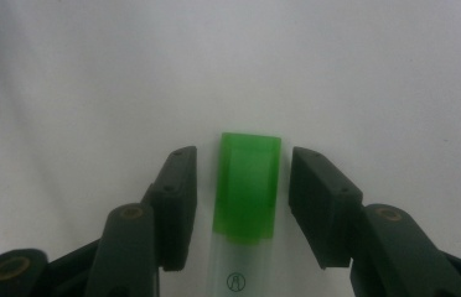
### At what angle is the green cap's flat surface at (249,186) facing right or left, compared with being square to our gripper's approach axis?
6° left.

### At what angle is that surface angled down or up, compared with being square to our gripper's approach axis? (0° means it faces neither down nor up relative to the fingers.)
24° up.

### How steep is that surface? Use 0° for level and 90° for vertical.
6°.

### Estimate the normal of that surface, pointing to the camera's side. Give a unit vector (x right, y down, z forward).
[-0.05, -0.13, -0.99]

